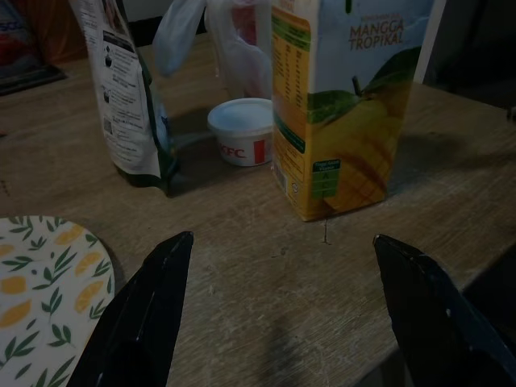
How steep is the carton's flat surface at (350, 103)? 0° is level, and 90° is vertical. 89 deg
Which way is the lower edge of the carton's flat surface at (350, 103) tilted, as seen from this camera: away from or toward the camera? Away
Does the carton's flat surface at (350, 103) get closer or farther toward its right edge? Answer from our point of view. Farther
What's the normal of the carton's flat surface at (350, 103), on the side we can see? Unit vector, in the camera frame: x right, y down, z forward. x=0.26, y=0.61, z=-0.75
